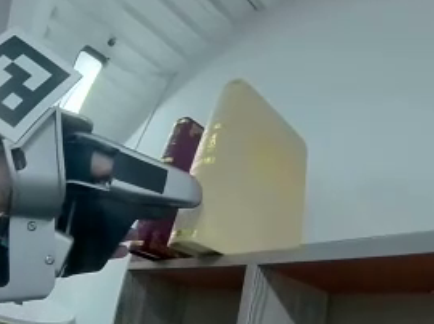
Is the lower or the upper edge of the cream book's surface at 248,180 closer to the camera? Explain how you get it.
Normal (right, down, forward): (0.58, -0.35, -0.74)
Result: the lower edge
